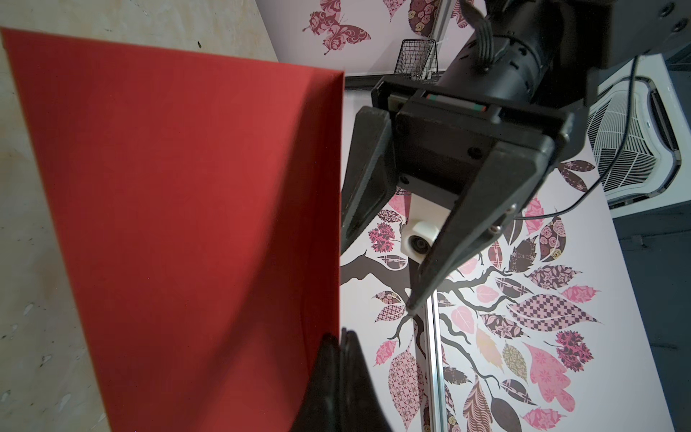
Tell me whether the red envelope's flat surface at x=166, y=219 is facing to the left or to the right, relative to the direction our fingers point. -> to the right
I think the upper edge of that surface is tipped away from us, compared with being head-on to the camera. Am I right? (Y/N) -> N
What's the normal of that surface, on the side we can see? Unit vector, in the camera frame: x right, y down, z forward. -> x=0.25, y=0.42, z=-0.87
